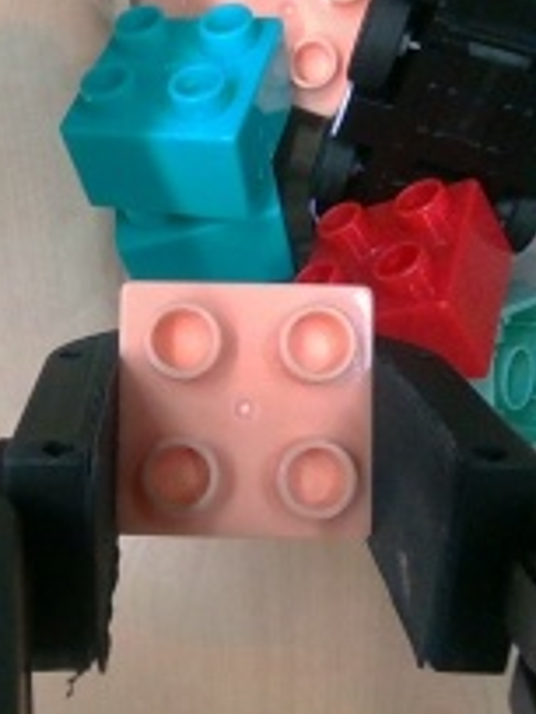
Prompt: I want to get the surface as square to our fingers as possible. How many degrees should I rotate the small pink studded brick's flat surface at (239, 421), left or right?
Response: Turn it 3° right.

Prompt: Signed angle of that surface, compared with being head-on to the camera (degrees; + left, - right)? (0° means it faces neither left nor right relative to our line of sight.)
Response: -3

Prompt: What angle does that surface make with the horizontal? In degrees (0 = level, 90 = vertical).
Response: 11°.

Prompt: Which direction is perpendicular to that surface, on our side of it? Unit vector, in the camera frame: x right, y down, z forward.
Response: x=0.10, y=0.02, z=-1.00

